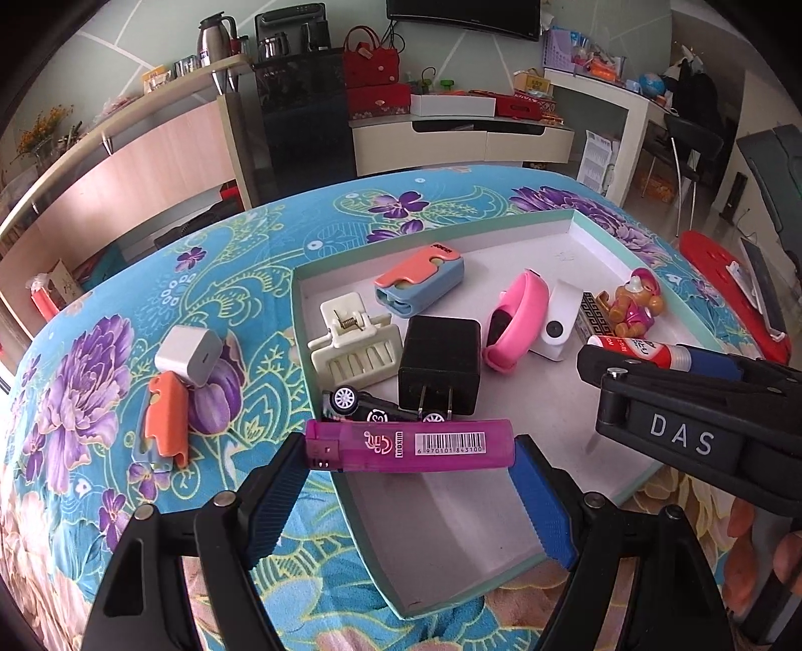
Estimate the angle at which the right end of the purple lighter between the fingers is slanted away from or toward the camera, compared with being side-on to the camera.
Away by 2 deg.
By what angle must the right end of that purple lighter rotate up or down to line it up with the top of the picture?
0 deg.
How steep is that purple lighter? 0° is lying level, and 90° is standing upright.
3 deg.
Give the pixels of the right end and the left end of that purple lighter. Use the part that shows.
x=514, y=444 and x=302, y=443
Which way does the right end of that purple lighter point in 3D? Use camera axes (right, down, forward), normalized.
x=1.00, y=0.01, z=0.00
